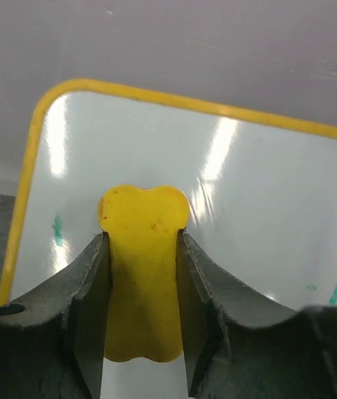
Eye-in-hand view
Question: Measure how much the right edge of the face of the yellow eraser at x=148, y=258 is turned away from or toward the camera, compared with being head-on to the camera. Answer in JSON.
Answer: {"direction": "away", "degrees": 1}

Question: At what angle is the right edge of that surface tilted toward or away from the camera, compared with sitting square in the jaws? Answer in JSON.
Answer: {"direction": "away", "degrees": 1}

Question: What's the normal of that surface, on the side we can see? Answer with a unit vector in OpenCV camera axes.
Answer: (0.07, -0.05, -1.00)

